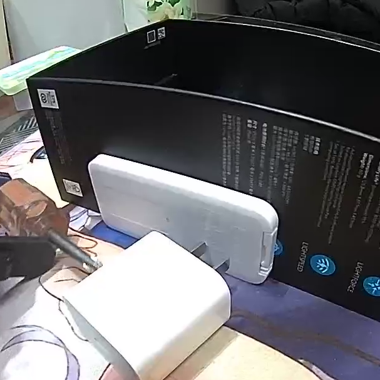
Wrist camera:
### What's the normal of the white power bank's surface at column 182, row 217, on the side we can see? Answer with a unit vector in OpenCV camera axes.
(-0.52, 0.51, -0.68)

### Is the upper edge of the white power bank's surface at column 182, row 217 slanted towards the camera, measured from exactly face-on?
yes

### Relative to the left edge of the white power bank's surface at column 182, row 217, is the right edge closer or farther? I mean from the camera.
closer

